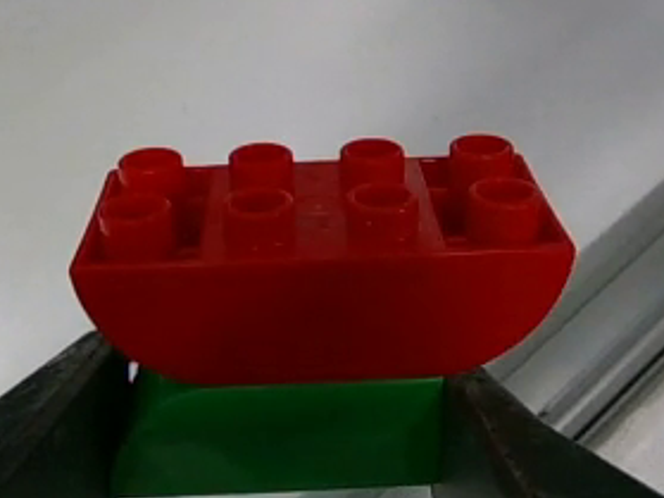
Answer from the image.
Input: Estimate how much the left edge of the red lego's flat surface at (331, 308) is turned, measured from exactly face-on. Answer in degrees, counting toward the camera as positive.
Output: 2
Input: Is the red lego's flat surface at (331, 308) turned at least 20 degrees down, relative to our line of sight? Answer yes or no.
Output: yes
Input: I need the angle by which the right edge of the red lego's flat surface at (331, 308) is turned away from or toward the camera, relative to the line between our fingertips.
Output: 1 degree away
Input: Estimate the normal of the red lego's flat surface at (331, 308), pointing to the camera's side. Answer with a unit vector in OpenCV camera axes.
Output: [0.02, 0.49, -0.87]
